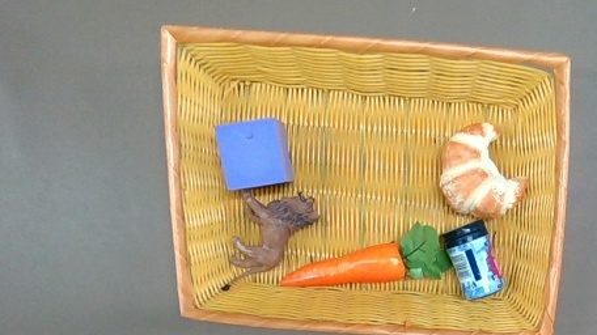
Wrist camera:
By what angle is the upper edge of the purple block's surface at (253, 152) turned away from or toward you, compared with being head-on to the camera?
away from me by 5°
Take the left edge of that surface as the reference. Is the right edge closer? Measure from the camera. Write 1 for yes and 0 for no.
1
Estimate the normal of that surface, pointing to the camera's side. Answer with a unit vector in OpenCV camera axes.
x=-0.10, y=-0.06, z=-0.99
